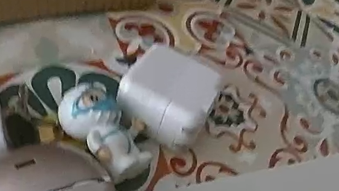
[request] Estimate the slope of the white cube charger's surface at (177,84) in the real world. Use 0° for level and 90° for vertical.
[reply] 1 deg
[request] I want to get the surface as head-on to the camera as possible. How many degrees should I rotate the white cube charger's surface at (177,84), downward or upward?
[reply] Turn it down by 45 deg
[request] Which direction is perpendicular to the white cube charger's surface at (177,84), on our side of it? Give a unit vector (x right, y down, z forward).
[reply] [0.22, -0.67, -0.71]
